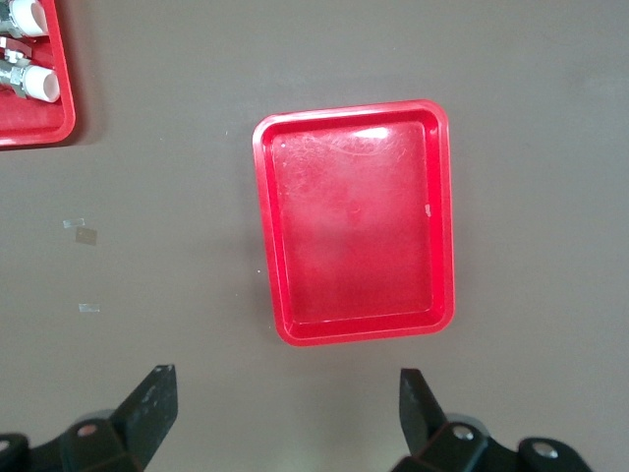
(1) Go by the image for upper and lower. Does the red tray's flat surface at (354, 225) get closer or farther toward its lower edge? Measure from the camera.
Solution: Farther
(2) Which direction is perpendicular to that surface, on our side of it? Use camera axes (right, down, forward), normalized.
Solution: (0.01, 0.18, -0.98)
